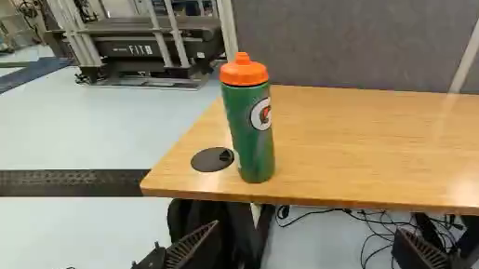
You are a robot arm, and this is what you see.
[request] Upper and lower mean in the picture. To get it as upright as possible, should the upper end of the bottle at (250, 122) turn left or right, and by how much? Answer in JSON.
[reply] {"turn": "none", "degrees": 0}
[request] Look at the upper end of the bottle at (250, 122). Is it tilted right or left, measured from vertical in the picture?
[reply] left
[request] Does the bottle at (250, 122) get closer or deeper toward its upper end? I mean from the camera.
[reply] closer
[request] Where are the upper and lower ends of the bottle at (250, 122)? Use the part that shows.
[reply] (240, 51) and (259, 182)
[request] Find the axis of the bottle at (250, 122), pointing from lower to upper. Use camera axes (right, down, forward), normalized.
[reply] (-0.14, -0.88, -0.45)
